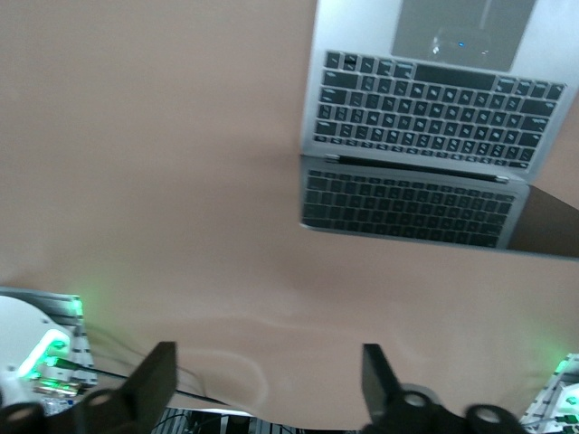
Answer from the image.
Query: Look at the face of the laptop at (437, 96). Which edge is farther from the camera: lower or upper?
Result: Lower
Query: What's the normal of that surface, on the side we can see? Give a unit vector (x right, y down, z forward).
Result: [-0.01, 0.46, -0.89]
